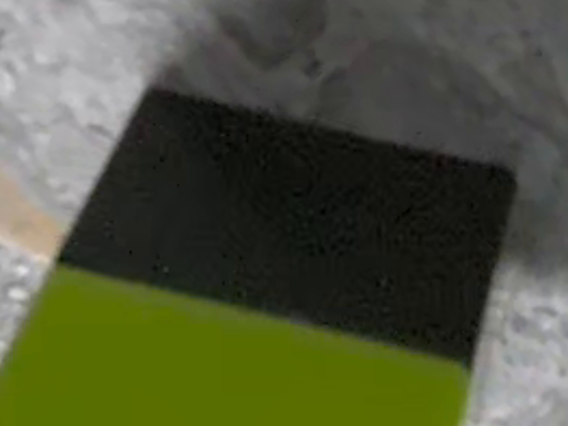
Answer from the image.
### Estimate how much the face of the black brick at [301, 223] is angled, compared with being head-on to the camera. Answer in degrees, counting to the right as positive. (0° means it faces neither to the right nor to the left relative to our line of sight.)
4

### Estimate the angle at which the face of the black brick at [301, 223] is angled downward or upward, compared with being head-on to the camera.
45° up.

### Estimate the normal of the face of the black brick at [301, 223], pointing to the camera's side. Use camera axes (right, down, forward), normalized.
x=0.04, y=-0.71, z=-0.71

